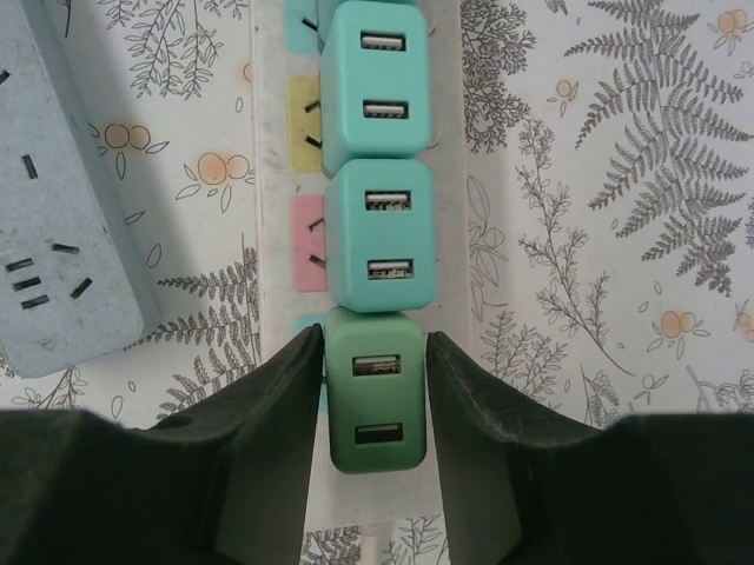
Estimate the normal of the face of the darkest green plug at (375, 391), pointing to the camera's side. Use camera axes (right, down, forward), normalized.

x=0.13, y=0.04, z=-0.99

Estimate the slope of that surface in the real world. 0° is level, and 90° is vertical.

4 degrees

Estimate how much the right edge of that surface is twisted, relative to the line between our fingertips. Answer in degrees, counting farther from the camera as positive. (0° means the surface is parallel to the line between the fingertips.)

8

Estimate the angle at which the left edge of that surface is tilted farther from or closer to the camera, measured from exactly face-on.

closer by 7 degrees

